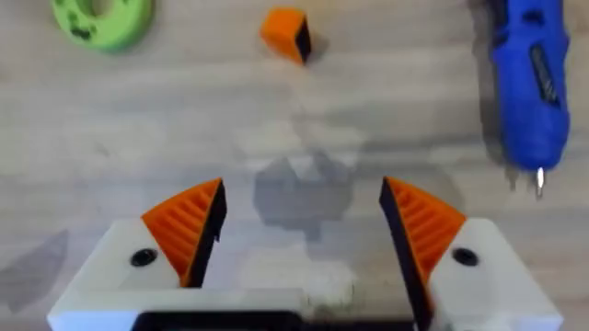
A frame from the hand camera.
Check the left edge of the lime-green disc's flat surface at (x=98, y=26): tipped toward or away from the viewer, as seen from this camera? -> away from the viewer
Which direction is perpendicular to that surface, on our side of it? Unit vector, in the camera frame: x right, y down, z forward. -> x=-0.11, y=0.16, z=-0.98
